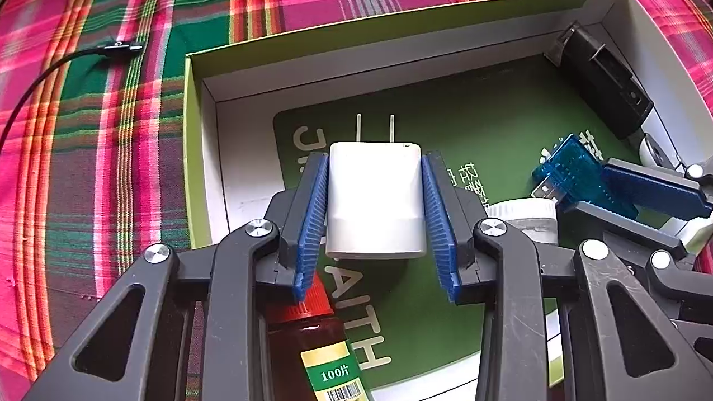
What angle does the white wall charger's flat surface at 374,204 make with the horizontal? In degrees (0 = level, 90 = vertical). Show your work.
Normal (right, down, forward): (0.03, -0.27, -0.96)
Up: (0.03, -0.25, -0.97)
Result: 1°
